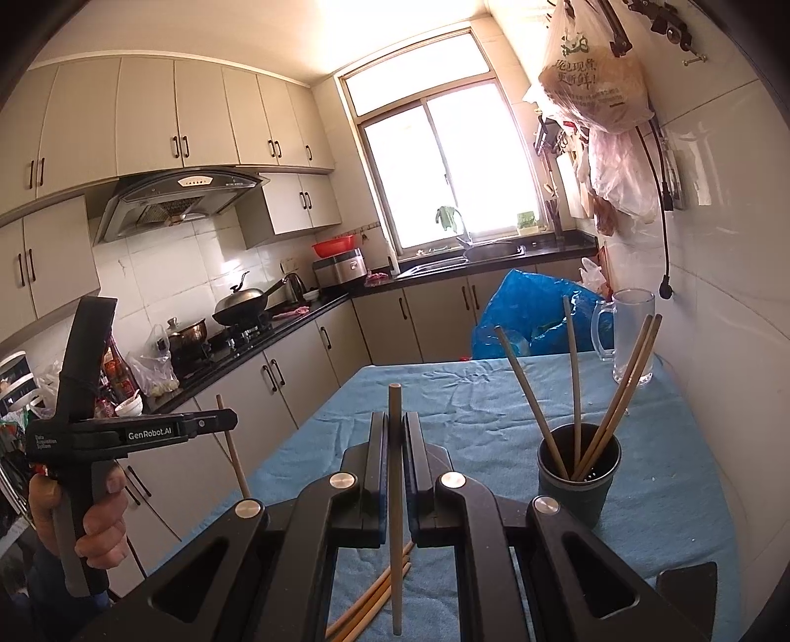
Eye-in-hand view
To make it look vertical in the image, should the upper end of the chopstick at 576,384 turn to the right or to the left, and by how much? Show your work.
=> Ends: upper 565,296; lower 576,473
Result: turn it right by 4°
